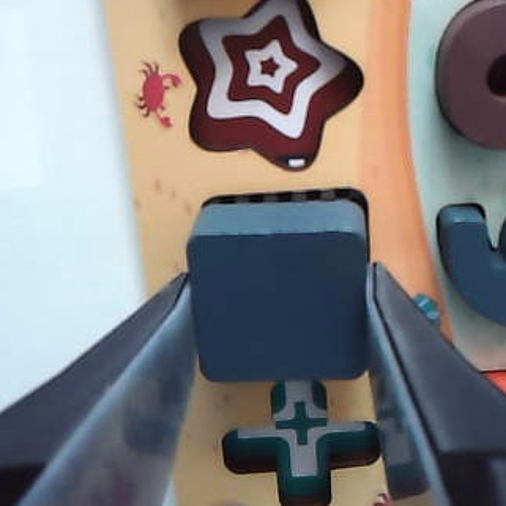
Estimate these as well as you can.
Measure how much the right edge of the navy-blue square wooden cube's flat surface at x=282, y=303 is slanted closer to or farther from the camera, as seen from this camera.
5° closer
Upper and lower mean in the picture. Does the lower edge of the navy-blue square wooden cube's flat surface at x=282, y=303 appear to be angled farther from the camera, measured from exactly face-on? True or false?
true
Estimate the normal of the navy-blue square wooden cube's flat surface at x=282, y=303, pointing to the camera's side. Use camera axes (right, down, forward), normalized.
x=-0.11, y=0.42, z=-0.90
